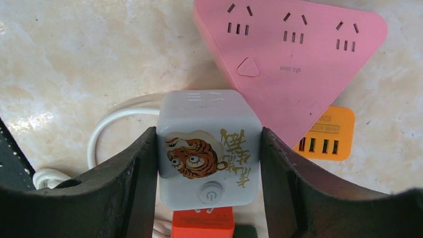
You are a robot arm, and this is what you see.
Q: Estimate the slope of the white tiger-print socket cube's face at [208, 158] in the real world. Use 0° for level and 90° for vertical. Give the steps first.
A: Normal (right, down, forward): [0.10, 0.37, -0.92]
Up: [0.02, 0.49, -0.87]
Result: 9°
